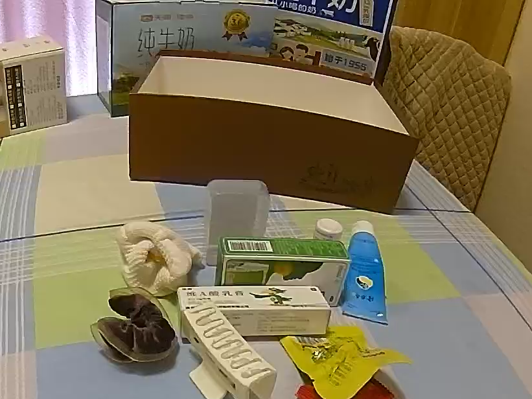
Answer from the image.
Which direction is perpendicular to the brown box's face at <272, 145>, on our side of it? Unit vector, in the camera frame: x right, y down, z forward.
(0.02, 0.52, -0.85)
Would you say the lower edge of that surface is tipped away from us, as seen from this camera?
yes
